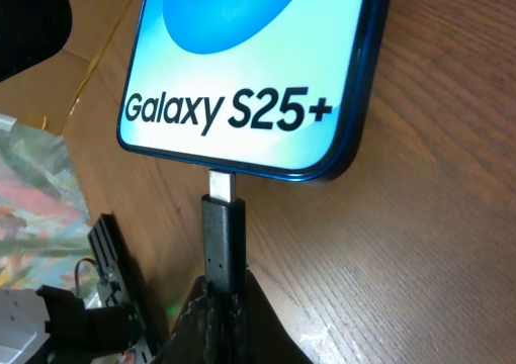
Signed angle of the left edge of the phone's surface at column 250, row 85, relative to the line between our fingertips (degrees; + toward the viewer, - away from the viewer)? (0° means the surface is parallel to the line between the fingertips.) -37
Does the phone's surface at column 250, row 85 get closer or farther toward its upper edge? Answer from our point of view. Farther.
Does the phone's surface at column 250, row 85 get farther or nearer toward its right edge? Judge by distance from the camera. Nearer.
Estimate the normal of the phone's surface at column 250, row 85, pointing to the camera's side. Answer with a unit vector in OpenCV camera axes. [-0.51, -0.15, -0.85]
